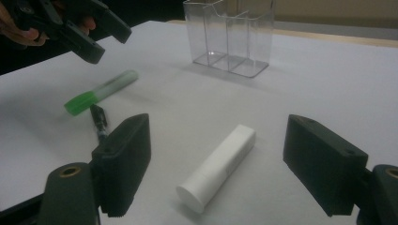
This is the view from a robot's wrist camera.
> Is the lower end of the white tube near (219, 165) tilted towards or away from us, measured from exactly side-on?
Towards us.
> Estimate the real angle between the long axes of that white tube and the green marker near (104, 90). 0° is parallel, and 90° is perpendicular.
2 deg.
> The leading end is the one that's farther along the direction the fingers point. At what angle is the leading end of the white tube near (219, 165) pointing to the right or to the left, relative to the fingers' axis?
To the right by 41 deg.
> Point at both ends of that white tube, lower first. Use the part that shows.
(186, 204) and (251, 128)
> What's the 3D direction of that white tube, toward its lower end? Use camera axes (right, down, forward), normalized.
(-0.62, 0.50, -0.60)
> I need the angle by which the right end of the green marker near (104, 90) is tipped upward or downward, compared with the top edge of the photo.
Upward by 28 deg.
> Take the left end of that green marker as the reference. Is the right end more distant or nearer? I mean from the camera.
More distant.
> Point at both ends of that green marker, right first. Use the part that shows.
(137, 73) and (67, 110)
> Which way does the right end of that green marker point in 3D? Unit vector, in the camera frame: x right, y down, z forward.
(0.62, -0.53, 0.58)
